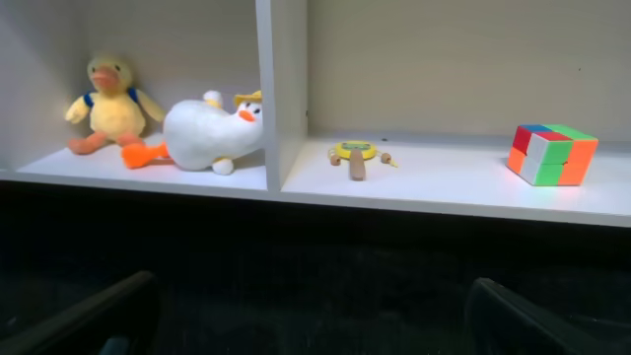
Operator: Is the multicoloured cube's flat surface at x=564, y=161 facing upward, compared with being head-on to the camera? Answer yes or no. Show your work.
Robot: Normal (right, down, forward): (-0.05, 0.47, -0.88)
Result: no
